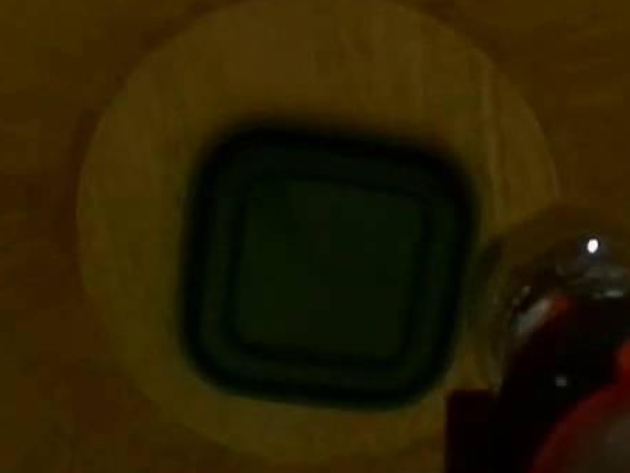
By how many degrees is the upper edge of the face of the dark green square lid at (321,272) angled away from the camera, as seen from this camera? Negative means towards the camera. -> -14
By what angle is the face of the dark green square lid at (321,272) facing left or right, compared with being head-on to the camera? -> Right by 2°.
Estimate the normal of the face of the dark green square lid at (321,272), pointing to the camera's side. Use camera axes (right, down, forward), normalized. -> x=0.02, y=0.21, z=-0.98
